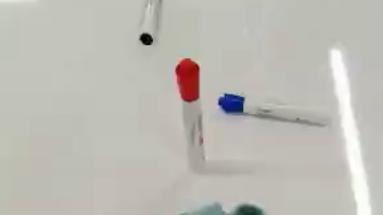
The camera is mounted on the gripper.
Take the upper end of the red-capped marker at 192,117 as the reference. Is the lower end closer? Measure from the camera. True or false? false
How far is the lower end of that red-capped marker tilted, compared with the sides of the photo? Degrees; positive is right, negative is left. 6
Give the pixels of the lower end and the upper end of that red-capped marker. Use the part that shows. 197,169 and 186,58
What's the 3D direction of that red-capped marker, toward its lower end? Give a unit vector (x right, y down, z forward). (0.07, 0.73, 0.68)
